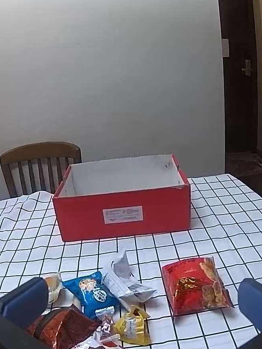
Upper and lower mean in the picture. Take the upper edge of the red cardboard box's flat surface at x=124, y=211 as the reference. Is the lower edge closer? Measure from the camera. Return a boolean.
false
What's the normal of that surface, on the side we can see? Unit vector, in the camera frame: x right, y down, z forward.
x=0.02, y=0.42, z=-0.91
